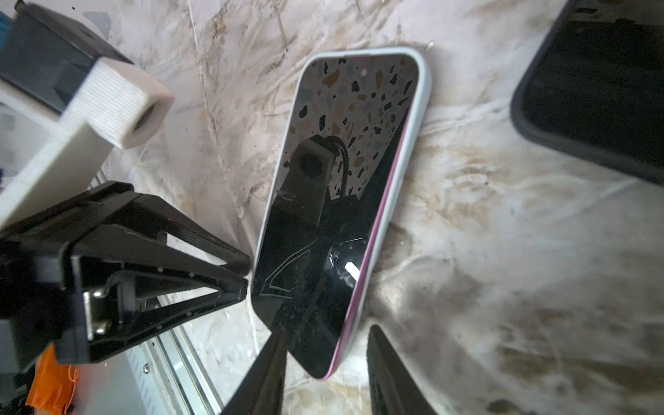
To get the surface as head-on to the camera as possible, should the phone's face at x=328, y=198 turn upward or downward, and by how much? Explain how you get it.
Normal (right, down, forward): (-0.58, -0.06, -0.81)
Result: turn it down by 6 degrees
